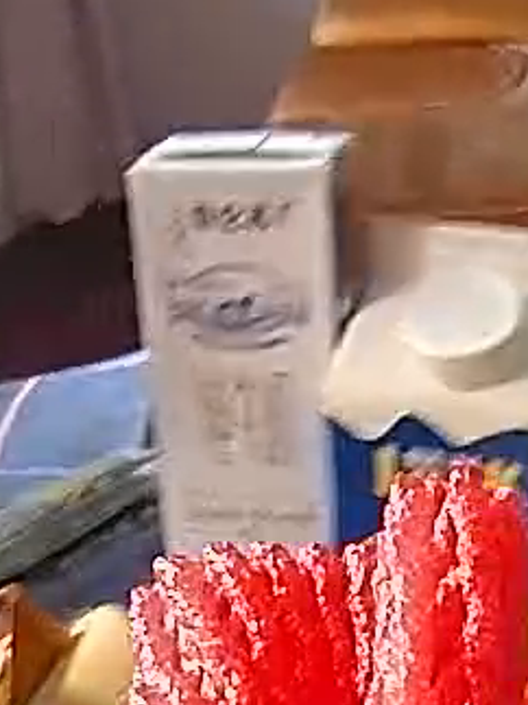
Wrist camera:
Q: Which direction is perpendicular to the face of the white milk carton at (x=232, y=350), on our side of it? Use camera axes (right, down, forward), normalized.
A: (-0.25, 0.35, -0.90)
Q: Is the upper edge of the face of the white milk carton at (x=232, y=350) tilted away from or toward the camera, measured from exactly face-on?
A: Toward.
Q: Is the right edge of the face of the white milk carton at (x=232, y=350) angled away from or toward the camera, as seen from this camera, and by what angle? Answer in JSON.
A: {"direction": "toward", "degrees": 16}
